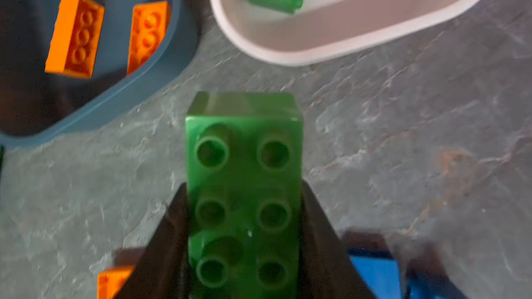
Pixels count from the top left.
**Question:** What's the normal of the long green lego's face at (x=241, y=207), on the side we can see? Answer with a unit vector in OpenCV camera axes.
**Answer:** (0.11, 0.42, -0.90)

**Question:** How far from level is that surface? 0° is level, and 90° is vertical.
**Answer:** 26°

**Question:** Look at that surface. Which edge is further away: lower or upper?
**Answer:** lower

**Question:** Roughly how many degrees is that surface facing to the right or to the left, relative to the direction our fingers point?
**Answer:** 0°

